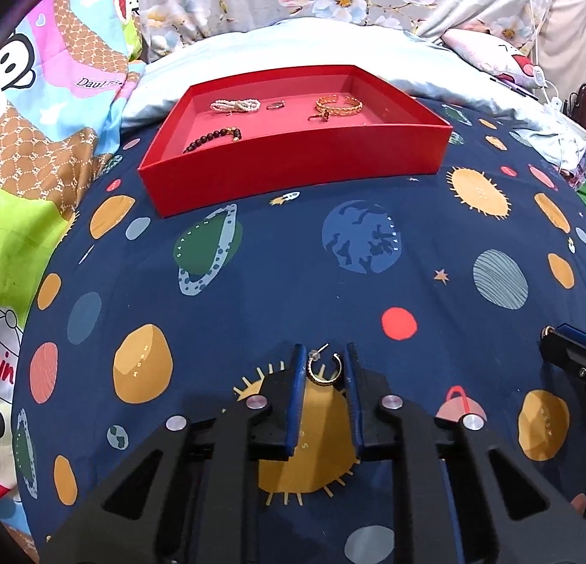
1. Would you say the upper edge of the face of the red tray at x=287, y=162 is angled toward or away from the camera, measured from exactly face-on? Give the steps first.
Normal (right, down, forward): (0.18, 0.81, -0.55)
Result: toward
